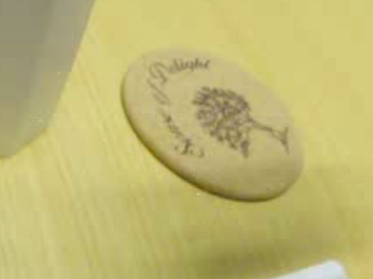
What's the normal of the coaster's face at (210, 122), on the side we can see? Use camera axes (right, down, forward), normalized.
x=0.41, y=-0.59, z=-0.70
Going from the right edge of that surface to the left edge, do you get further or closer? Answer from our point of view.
Closer
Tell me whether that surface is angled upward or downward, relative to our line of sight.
Up
